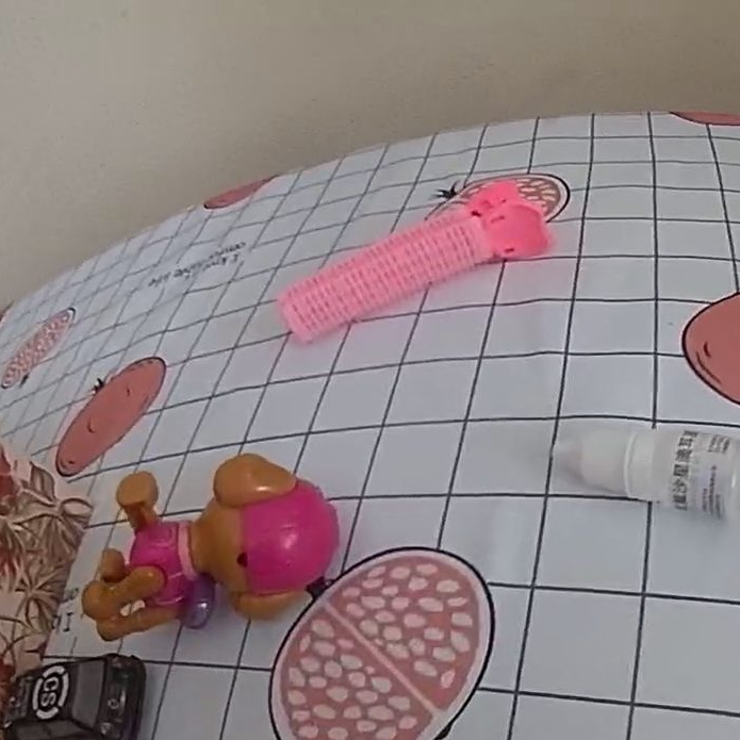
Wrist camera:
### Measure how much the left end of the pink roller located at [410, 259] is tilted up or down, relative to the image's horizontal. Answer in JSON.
{"direction": "down", "degrees": 25}

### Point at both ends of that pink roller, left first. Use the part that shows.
[286, 325] and [539, 205]

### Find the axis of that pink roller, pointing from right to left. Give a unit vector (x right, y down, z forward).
x=-0.87, y=0.49, z=0.09

